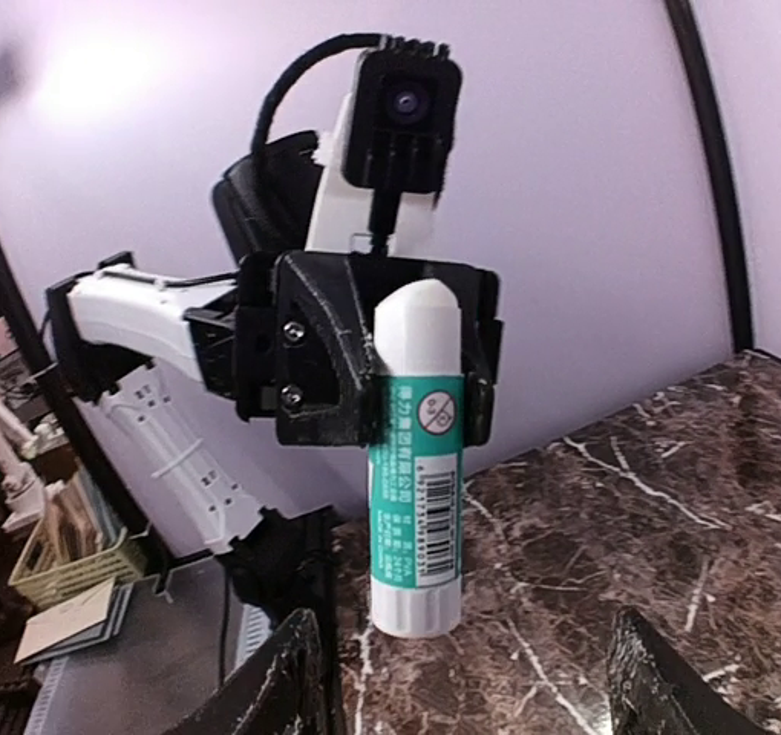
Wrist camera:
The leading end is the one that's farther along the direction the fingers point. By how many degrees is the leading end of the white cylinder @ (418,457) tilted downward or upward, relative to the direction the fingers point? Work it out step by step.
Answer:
Ends: upper (424,279); lower (414,636)
Axis, lower to upper (right, down, forward): [0.04, -1.00, 0.01]
Fingers: [0.13, -0.43, 0.89]
Result: 64° up
